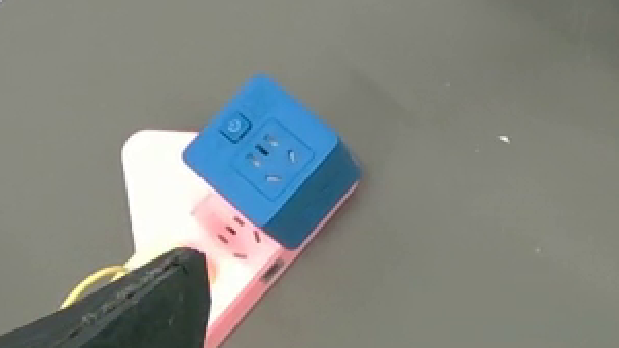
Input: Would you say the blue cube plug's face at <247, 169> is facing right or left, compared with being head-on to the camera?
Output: Left.
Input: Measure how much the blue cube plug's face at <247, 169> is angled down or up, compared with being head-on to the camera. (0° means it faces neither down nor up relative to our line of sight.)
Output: 18 deg up.
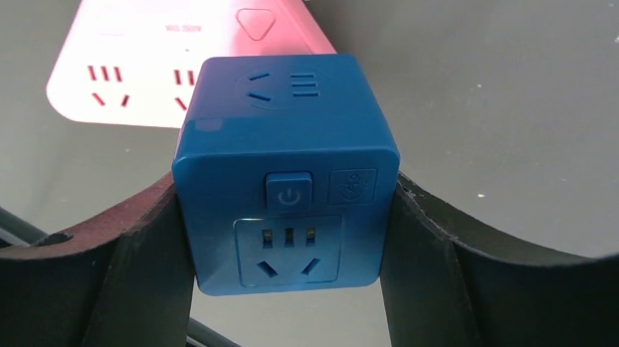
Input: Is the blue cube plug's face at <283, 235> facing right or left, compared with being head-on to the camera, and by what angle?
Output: 3 deg right.
